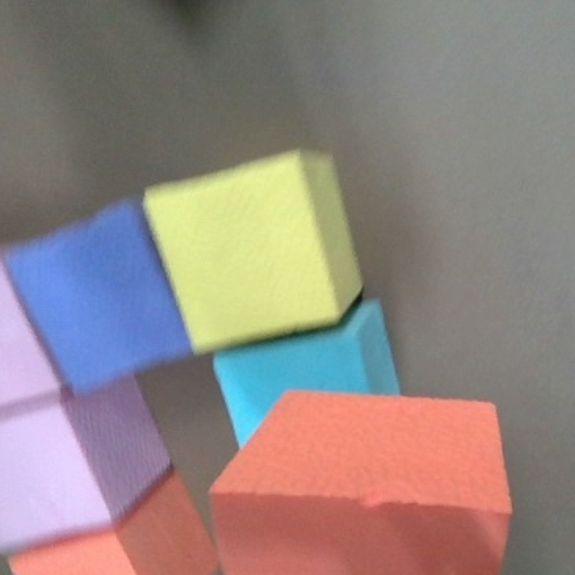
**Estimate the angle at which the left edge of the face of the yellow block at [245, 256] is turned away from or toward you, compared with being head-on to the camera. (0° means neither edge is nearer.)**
Away by 19°.

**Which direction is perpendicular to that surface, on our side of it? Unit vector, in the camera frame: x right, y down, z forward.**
[-0.26, 0.16, -0.95]

